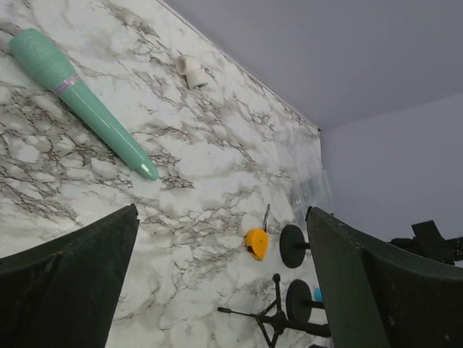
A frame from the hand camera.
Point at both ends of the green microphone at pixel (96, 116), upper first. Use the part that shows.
(17, 34) and (156, 178)

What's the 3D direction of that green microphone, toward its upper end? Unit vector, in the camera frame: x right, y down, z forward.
(-0.51, -0.68, -0.52)

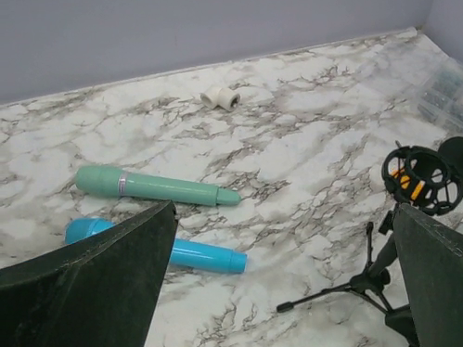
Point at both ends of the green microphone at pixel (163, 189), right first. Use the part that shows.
(240, 199) and (75, 177)

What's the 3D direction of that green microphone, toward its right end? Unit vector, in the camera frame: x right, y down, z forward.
(0.99, 0.15, -0.03)

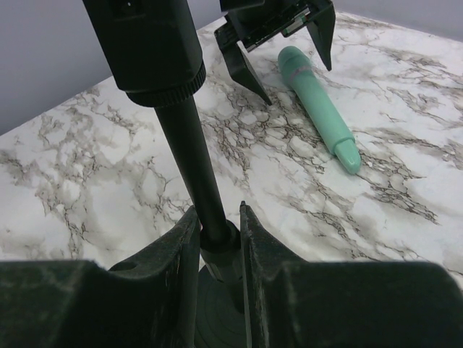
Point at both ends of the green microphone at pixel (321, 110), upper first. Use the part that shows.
(285, 48) and (357, 172)

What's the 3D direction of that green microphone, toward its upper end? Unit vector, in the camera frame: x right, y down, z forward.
(-0.21, -0.80, 0.57)

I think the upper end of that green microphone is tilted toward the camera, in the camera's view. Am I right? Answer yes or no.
No

